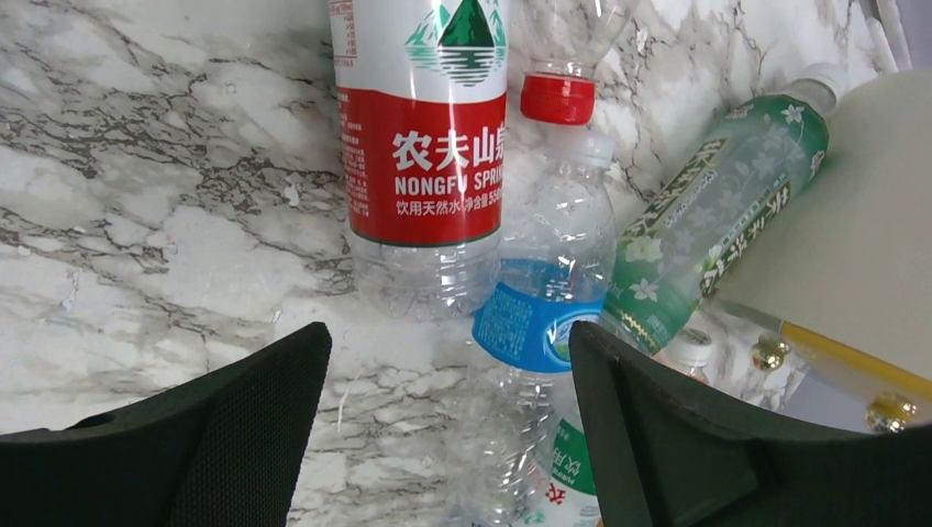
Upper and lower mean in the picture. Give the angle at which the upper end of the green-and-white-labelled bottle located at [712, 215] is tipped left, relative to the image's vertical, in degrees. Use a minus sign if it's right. -38
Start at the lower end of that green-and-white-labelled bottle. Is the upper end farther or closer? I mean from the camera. Farther
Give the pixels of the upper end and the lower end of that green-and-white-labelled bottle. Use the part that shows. [832, 64] and [617, 336]
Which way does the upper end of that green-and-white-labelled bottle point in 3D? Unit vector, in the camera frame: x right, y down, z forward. x=0.64, y=-0.76, z=0.09
